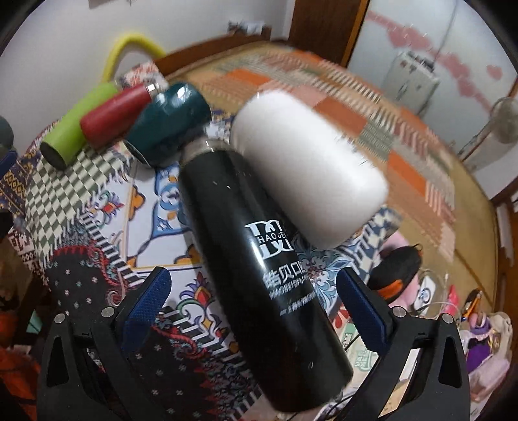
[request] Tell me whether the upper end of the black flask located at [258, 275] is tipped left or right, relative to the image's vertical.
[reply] left
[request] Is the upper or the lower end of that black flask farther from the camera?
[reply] upper
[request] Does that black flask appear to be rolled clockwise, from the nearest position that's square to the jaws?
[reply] no
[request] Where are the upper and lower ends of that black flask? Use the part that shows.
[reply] [199, 138] and [322, 404]
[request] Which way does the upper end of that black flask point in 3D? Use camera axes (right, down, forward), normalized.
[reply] (-0.42, -0.83, 0.37)
